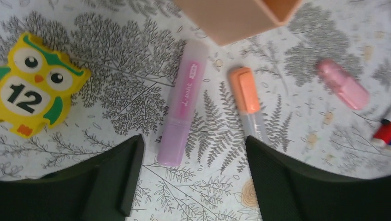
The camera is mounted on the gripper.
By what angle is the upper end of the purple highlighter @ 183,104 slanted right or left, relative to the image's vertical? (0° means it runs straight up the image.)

Right by 14°

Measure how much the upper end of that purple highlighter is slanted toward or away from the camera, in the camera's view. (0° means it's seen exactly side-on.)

Toward the camera by 1°

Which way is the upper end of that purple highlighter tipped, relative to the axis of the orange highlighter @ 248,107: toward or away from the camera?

Away from the camera

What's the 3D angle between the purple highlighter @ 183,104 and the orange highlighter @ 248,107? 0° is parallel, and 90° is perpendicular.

38°

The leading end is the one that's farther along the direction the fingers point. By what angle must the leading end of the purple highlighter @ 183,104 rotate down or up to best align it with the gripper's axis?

Turn it down by 42°

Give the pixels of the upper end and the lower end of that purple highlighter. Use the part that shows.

198,41 and 168,165

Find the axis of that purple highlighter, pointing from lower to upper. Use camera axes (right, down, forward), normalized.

(0.24, -0.97, -0.03)

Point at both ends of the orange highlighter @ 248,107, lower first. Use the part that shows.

261,147 and 236,68

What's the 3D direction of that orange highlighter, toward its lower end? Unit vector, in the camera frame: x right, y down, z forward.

(0.36, 0.89, 0.29)

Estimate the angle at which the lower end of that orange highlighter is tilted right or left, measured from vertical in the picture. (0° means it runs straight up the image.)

Right by 17°

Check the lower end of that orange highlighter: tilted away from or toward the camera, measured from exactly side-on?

Away from the camera

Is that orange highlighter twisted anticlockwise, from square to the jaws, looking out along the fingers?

Yes

